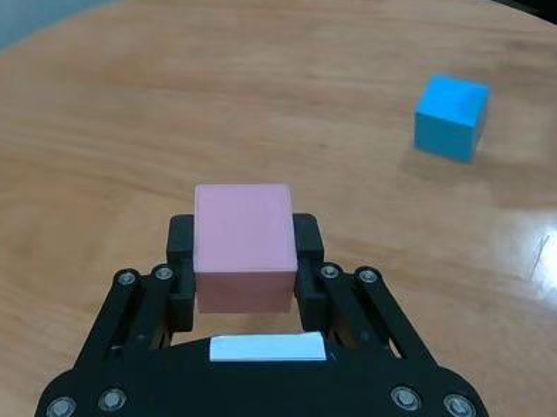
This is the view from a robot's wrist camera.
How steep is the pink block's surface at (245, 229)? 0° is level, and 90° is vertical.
11 degrees
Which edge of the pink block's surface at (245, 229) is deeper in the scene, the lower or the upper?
the upper edge
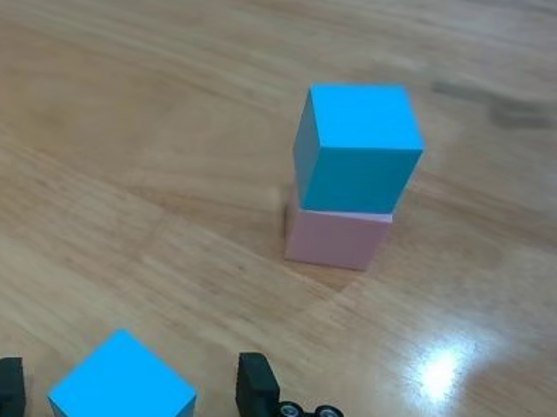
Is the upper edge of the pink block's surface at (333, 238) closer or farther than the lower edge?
closer
